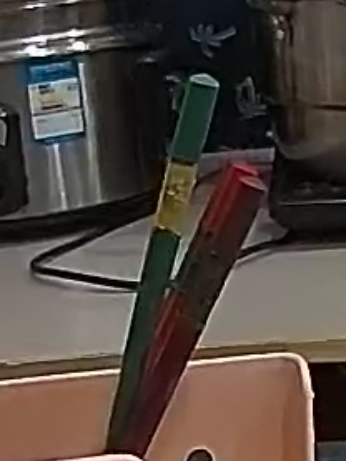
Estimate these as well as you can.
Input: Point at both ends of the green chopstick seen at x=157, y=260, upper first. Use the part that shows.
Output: x=207, y=74 and x=112, y=450
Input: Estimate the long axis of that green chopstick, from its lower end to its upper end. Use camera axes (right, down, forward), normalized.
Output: x=0.22, y=-0.90, z=-0.38
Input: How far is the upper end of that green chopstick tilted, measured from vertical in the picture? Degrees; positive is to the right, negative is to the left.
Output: 14
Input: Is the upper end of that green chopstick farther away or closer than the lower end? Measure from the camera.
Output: closer
